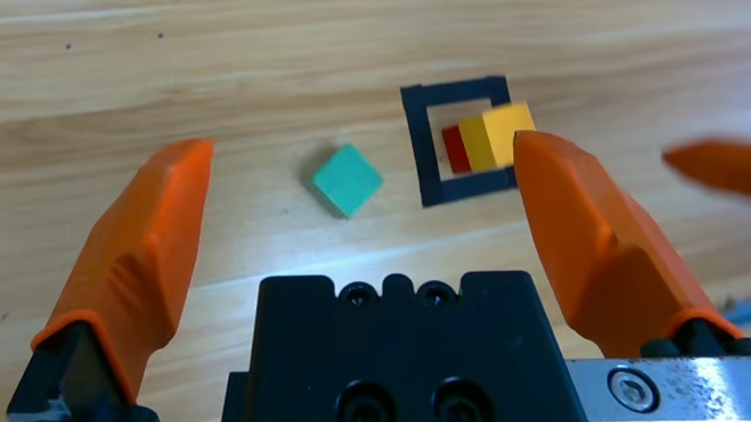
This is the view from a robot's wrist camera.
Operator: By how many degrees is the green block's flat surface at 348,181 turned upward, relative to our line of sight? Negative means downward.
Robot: 5
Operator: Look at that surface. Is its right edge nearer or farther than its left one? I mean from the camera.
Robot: farther
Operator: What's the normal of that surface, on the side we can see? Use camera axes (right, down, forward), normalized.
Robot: [0.31, -0.03, -0.95]
